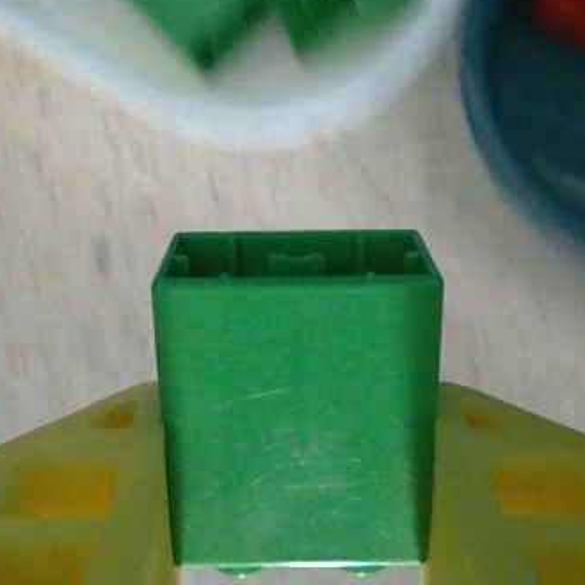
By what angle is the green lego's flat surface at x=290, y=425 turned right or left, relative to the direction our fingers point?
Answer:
0 degrees
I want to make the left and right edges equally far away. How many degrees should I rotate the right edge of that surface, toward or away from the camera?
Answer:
turn it 1 degree away from the camera
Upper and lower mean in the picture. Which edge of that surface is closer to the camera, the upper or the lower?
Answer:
the upper edge
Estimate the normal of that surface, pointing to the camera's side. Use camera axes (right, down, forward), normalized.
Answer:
x=-0.01, y=0.36, z=-0.93
